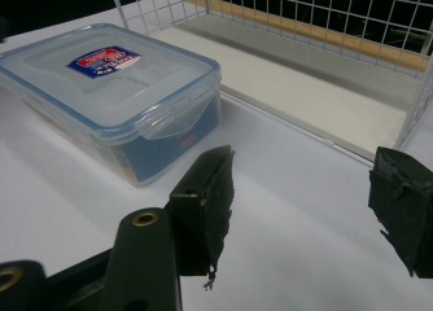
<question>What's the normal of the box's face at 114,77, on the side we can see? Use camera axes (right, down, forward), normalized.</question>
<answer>(-0.12, -0.68, -0.72)</answer>
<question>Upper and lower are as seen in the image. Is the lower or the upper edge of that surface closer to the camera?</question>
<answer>The lower edge.</answer>
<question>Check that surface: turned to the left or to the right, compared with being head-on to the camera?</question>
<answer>Left.</answer>
